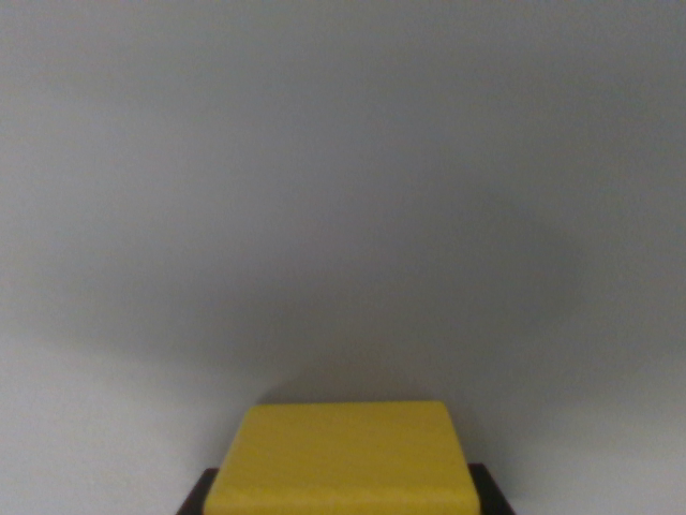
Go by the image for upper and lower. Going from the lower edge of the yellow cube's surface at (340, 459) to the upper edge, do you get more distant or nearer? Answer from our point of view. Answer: more distant
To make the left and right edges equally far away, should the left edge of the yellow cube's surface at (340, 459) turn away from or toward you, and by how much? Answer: turn it toward me by 2 degrees
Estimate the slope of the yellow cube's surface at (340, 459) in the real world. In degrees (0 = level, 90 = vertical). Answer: 85 degrees
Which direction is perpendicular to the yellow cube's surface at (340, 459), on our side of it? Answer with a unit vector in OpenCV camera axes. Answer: x=-0.02, y=-0.98, z=-0.21
